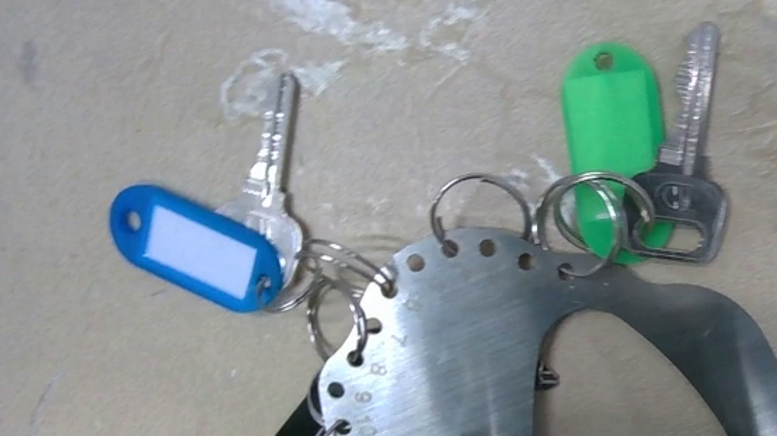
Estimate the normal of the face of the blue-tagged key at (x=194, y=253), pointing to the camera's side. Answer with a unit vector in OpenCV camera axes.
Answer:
[-0.43, -0.02, -0.90]
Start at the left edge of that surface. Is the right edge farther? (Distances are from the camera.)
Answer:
Nope
